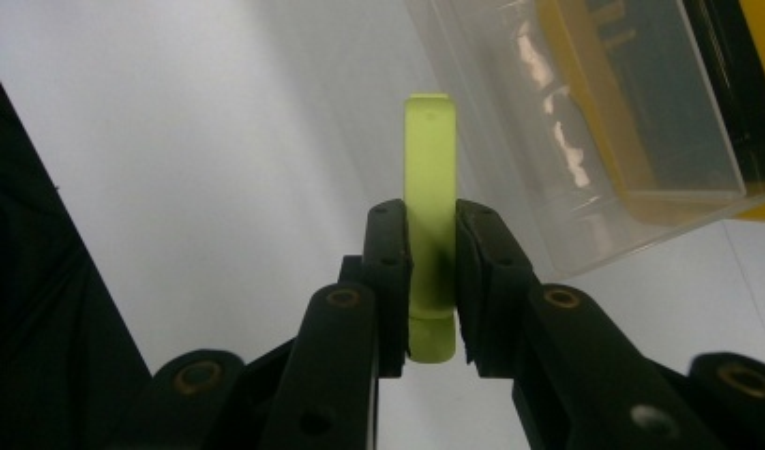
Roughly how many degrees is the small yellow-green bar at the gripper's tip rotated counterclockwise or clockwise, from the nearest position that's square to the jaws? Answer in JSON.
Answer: {"direction": "CCW", "degrees": 1}
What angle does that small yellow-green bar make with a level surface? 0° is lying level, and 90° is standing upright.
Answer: 4 degrees.
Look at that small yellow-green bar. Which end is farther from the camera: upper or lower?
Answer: Lower.
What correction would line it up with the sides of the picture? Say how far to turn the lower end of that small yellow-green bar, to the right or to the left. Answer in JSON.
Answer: {"turn": "none", "degrees": 0}
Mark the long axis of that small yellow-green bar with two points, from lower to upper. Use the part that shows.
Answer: column 431, row 362 and column 432, row 94
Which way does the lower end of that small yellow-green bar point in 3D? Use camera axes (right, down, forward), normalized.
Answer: x=0.02, y=0.99, z=0.15
